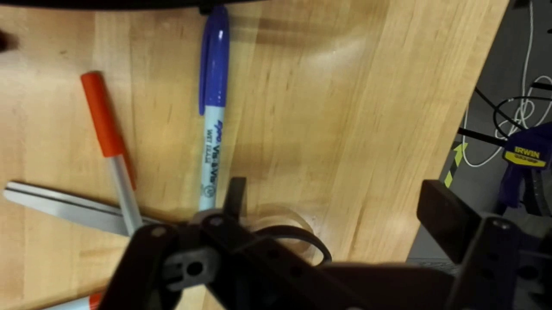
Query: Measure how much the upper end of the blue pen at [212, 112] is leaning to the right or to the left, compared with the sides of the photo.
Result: right by 3 deg
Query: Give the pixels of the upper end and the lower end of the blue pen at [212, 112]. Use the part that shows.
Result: [217, 5] and [207, 210]
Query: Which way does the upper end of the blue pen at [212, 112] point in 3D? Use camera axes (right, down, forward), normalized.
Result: x=0.08, y=-0.98, z=-0.18
